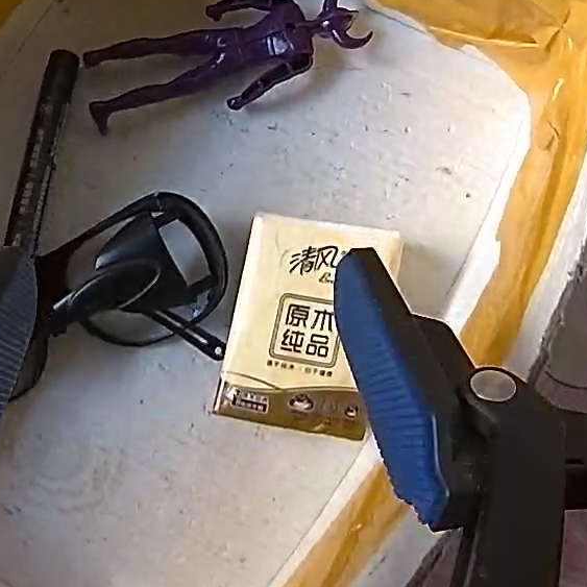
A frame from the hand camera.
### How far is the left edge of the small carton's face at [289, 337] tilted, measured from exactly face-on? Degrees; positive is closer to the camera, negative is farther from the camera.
-6

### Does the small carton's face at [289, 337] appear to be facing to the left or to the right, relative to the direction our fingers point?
left

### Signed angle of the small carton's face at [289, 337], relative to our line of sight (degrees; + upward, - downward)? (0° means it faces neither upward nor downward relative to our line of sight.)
0

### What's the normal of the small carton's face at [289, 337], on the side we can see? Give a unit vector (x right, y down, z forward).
[-0.10, -0.07, -0.99]

